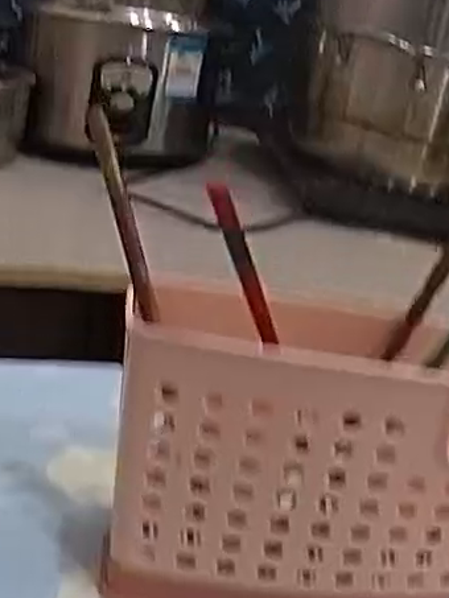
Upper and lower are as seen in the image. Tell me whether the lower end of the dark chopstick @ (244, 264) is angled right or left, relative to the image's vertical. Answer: right
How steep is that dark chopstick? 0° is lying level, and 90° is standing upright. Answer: 61 deg
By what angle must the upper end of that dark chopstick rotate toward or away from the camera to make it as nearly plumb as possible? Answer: turn it 17 deg away from the camera
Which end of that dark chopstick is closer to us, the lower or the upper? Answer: the upper end
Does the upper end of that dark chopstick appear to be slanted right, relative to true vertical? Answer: no
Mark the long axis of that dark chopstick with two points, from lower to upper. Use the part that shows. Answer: (272, 349) and (214, 181)
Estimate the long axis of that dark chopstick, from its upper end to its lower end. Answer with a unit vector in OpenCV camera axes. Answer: x=0.27, y=0.77, z=0.58
